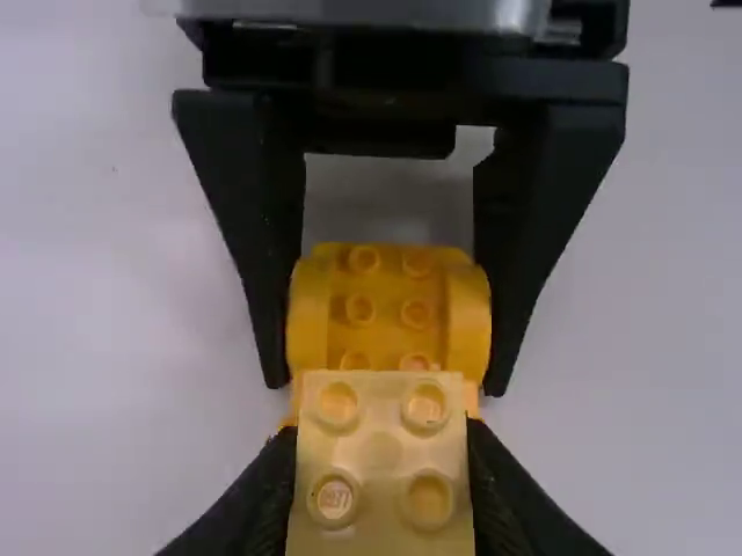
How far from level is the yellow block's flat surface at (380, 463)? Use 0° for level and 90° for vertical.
2 degrees
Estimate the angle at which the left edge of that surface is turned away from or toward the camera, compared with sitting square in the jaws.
0 degrees
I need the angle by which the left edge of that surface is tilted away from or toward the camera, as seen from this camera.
0 degrees
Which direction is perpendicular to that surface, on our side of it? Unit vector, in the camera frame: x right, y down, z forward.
[-0.02, -0.45, -0.89]
